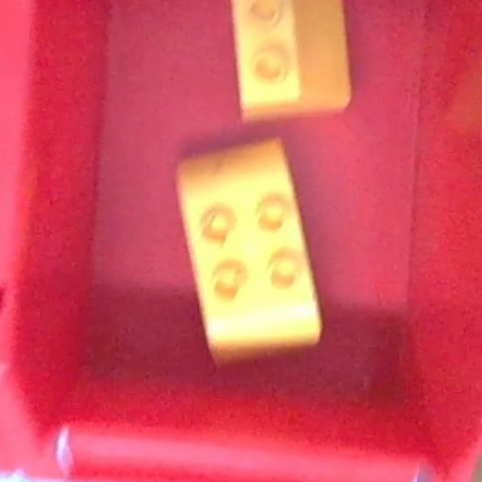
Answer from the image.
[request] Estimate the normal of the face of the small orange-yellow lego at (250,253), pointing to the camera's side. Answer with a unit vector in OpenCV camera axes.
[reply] (-0.03, -0.08, -1.00)
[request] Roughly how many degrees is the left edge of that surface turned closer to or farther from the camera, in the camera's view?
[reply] Farther from the camera by 1°
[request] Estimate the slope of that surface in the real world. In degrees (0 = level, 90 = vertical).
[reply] 7°
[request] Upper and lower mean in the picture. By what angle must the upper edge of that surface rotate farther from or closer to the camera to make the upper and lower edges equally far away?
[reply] Turn it closer to the camera by 3°
